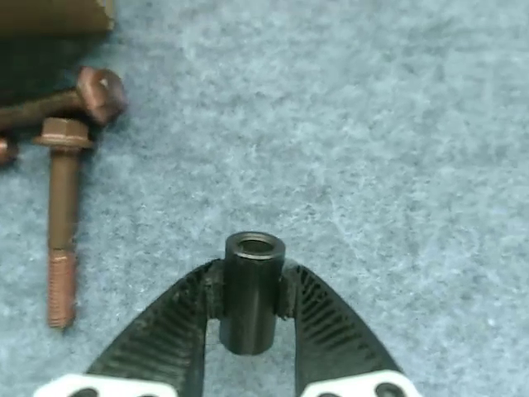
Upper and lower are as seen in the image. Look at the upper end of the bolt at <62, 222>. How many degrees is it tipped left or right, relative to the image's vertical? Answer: 2 degrees right
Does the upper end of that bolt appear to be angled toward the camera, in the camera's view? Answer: yes
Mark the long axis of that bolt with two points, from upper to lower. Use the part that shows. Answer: <66, 119> and <59, 328>
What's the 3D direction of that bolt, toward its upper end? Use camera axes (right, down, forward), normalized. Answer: x=0.09, y=-0.99, z=-0.10
